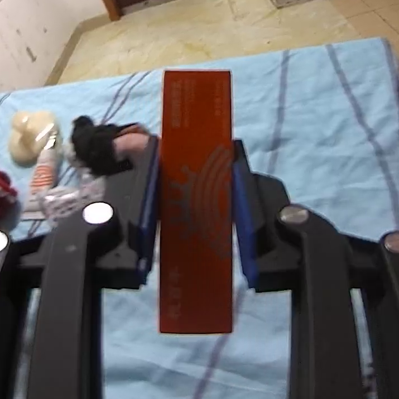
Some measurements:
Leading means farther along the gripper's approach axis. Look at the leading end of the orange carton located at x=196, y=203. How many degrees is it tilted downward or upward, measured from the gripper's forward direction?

52° up

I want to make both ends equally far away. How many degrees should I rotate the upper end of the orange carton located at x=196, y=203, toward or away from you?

0°

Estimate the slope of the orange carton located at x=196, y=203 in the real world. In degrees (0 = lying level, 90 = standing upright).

31°

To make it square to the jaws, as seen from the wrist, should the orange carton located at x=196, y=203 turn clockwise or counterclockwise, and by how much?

turn it 1° CCW

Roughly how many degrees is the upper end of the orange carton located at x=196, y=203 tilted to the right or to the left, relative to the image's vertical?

1° right

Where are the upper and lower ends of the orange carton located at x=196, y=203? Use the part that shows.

x=198, y=71 and x=195, y=333

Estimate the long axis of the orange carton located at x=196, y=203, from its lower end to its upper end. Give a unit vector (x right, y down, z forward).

(0.01, -1.00, 0.02)

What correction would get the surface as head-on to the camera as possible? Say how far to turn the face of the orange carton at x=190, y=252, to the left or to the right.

turn it 1° left

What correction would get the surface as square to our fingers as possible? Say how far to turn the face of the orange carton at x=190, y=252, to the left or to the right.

turn it 1° left

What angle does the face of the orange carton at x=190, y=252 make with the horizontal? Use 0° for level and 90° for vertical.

37°

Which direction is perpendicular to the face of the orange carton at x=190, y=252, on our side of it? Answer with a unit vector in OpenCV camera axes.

(0.04, -0.02, -1.00)

